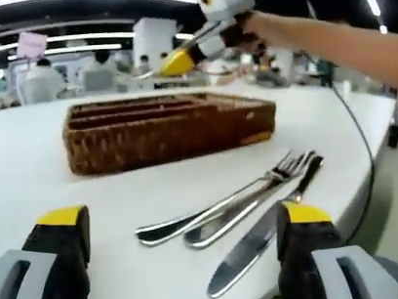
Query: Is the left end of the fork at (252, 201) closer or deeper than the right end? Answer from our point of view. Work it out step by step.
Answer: Ends: left (186, 244); right (312, 150)
Axis, right to left (right, down, forward): [-0.75, 0.25, -0.61]
Result: Closer
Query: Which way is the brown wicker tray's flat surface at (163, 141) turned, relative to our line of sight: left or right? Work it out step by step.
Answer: Normal (right, down, forward): [0.54, 0.25, -0.80]
Result: Right
